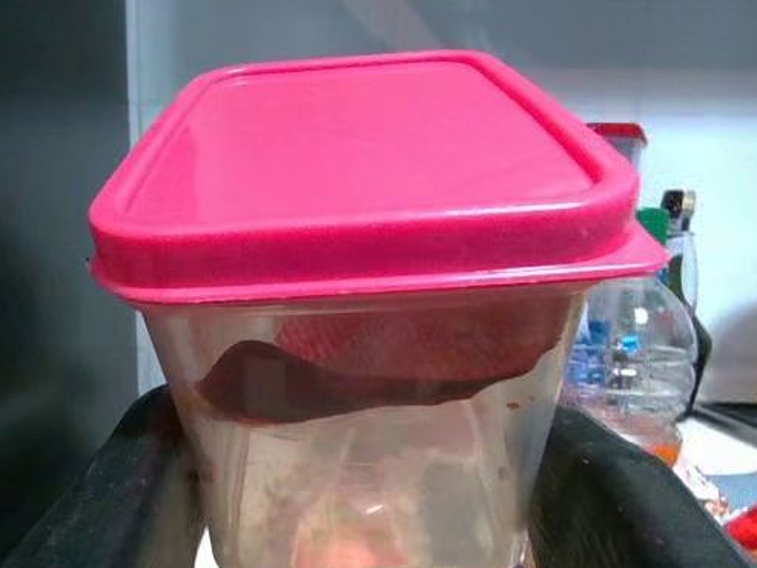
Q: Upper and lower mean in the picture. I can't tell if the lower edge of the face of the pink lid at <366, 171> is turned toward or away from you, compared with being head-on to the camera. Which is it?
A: Toward
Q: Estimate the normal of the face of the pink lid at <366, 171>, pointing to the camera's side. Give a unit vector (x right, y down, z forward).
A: [-0.02, -0.90, -0.43]
